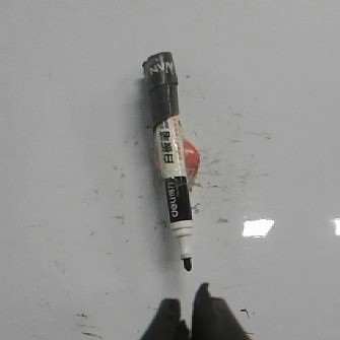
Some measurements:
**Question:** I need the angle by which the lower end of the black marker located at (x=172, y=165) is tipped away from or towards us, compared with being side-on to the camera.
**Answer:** 12° towards us

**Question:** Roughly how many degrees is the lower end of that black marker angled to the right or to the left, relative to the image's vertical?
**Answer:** 8° to the right

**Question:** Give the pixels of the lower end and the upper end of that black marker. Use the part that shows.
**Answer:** (x=188, y=270) and (x=156, y=53)

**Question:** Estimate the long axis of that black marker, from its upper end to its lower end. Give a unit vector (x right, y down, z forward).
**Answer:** [0.14, 0.97, -0.20]

